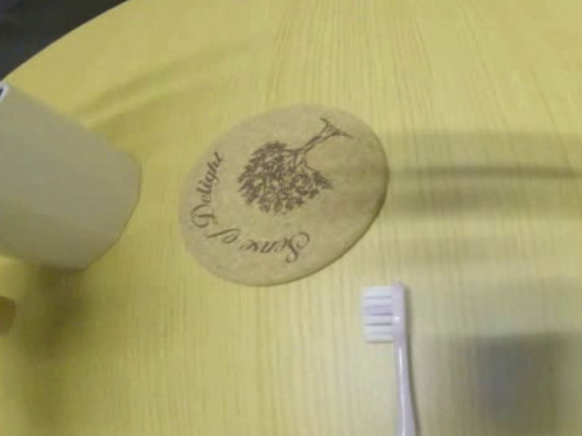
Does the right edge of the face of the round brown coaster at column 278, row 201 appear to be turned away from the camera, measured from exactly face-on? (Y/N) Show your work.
Normal (right, down, forward): (-0.33, -0.43, -0.84)
Result: N
